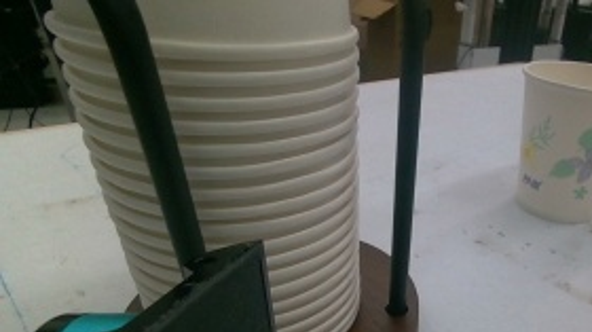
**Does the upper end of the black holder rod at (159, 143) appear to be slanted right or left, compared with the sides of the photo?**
left

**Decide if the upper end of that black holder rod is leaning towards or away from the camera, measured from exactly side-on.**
towards

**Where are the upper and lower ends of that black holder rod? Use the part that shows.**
(116, 0) and (194, 264)

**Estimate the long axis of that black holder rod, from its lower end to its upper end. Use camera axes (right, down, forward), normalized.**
x=-0.09, y=-0.92, z=-0.38

